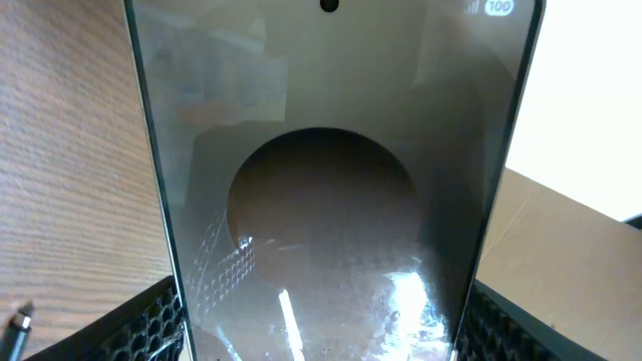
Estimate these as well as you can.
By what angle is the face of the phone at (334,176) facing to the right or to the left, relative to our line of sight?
0 degrees
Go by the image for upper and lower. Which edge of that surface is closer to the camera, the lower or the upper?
upper
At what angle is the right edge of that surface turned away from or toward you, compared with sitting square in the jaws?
toward by 1 degree
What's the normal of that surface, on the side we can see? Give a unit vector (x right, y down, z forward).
(-0.04, 0.35, -0.94)
